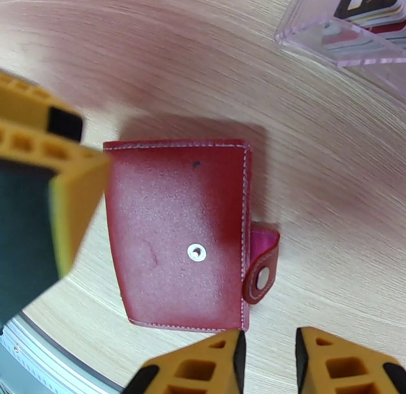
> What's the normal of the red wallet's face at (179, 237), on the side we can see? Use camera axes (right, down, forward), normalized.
(-0.20, 0.25, -0.95)
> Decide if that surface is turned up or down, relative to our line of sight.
Down.
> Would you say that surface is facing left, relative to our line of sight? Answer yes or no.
Yes.
